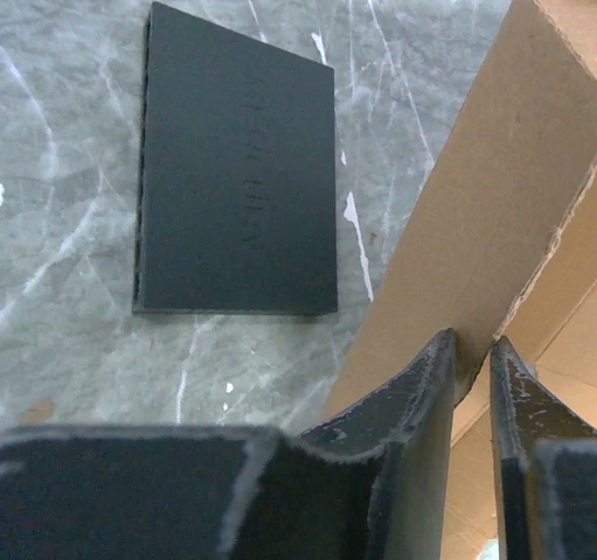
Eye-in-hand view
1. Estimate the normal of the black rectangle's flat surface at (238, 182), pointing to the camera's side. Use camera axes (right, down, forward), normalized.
(0.39, -0.14, -0.91)
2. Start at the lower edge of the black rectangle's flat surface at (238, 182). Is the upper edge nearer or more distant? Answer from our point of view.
More distant.
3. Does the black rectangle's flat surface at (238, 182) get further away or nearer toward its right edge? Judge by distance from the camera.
Further away.
